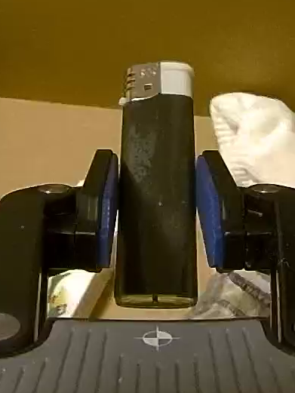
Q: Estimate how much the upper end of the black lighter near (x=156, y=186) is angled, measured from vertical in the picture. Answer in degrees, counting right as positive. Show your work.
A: Ends: upper (x=158, y=61); lower (x=154, y=309)
Result: 1
